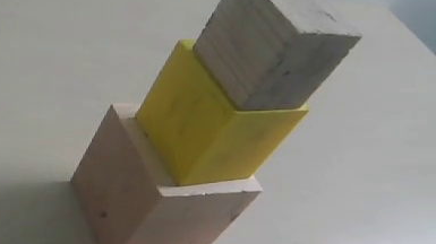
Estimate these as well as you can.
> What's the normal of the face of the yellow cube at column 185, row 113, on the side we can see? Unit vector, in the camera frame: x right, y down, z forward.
(-0.70, 0.02, -0.72)
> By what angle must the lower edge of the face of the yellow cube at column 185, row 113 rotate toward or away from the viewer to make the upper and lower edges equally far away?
turn it toward the viewer by 2 degrees
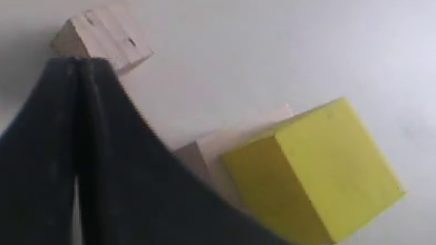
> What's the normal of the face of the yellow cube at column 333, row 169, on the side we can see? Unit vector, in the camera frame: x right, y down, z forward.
(0.50, -0.24, -0.83)
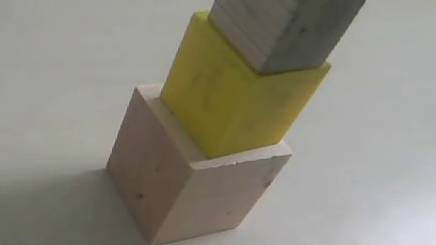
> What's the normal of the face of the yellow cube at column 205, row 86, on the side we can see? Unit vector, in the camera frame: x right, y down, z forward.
(-0.72, 0.13, -0.68)
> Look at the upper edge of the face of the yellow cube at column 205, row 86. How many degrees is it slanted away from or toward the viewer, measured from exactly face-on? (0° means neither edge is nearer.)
toward by 8 degrees
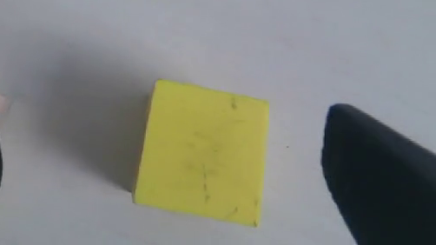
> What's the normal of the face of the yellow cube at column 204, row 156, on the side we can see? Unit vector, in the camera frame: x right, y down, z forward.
(0.19, -0.10, -0.98)
